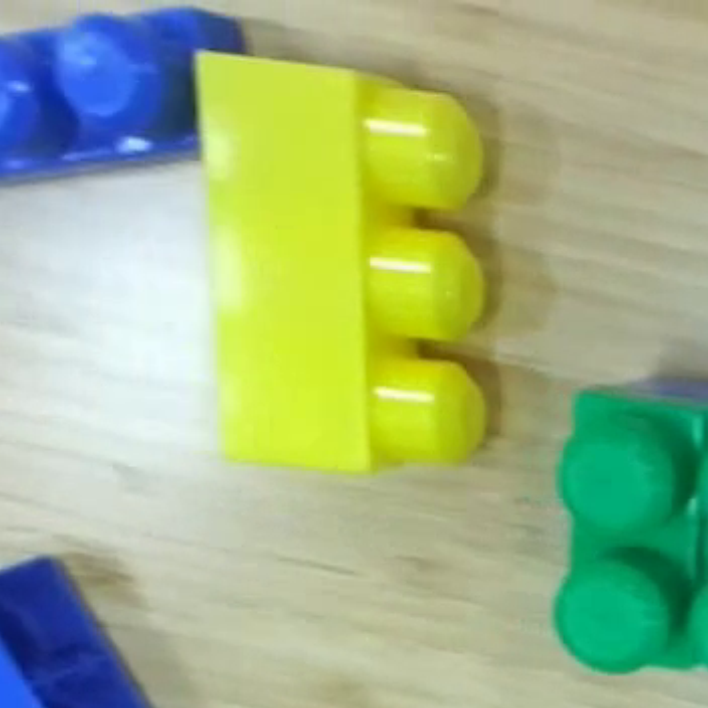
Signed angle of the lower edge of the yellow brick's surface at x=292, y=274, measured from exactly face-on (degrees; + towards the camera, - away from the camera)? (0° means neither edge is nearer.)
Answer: -4
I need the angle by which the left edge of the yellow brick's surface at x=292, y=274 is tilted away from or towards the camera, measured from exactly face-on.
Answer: 28 degrees away
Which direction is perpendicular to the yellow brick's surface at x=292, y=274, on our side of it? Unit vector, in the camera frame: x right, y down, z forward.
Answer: x=-0.44, y=0.11, z=-0.89
